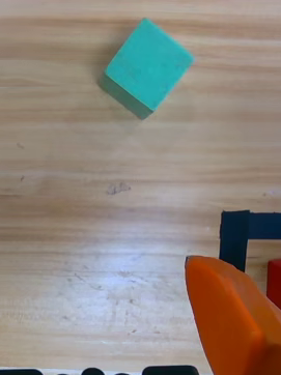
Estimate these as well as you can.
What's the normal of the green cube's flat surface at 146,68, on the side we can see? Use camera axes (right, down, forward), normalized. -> (0.17, 0.00, -0.99)
